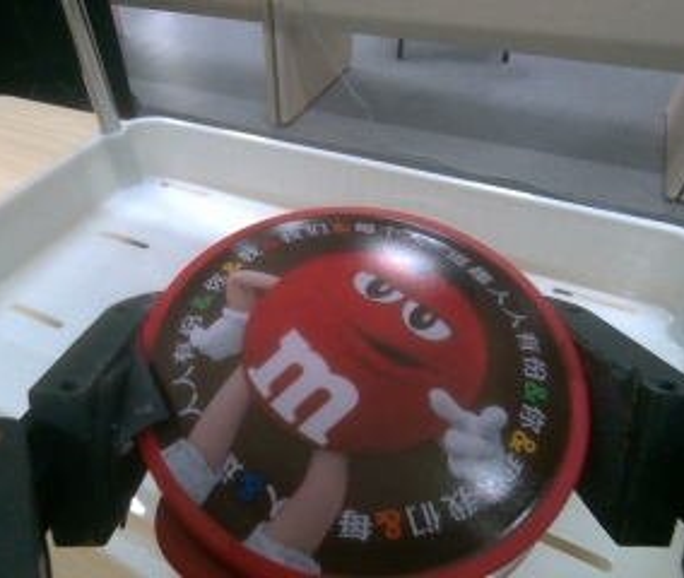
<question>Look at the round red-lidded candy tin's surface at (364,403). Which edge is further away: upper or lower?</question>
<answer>Upper.</answer>
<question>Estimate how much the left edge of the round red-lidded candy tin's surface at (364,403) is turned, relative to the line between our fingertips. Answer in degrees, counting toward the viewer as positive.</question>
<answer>0</answer>
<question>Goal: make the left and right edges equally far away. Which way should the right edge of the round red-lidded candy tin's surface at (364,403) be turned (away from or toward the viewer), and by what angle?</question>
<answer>Turn it 7° toward the viewer.</answer>
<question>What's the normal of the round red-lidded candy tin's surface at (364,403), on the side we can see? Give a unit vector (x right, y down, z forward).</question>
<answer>[0.07, -0.62, -0.78]</answer>
